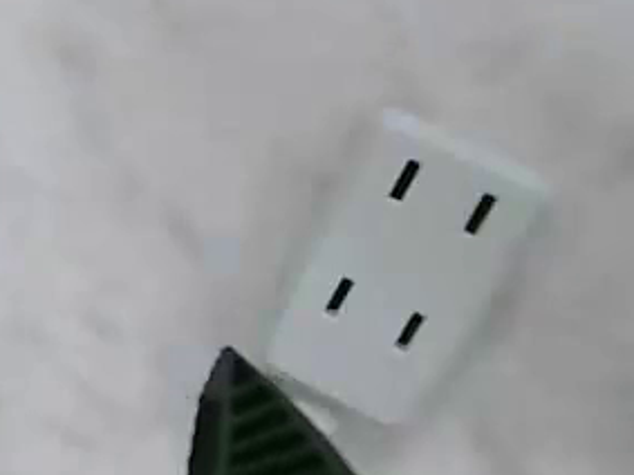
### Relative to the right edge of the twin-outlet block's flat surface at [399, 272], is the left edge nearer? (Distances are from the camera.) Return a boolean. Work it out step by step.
Normal (right, down, forward): [0.18, 0.13, -0.98]
Result: true

